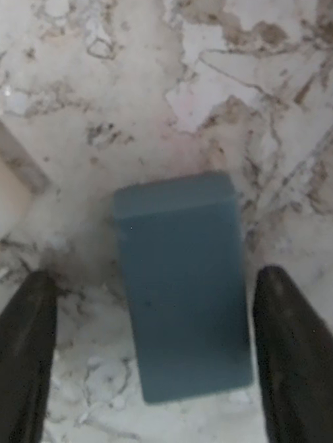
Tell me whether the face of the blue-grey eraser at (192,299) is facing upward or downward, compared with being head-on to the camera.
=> Downward
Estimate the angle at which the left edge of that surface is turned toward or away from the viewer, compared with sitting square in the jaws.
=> Toward the viewer by 3°
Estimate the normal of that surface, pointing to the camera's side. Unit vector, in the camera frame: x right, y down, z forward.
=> x=0.09, y=0.54, z=-0.84
